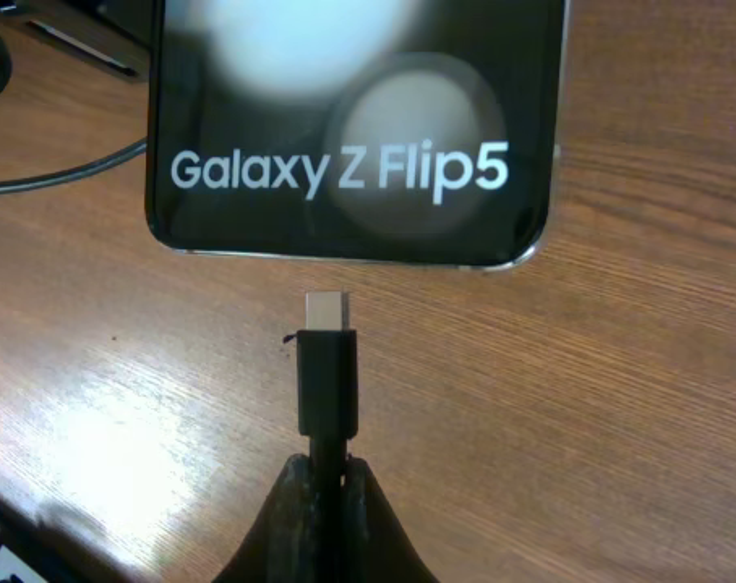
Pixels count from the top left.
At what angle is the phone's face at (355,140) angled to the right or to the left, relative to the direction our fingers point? Left by 20 deg
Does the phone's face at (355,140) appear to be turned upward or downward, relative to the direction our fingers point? Up
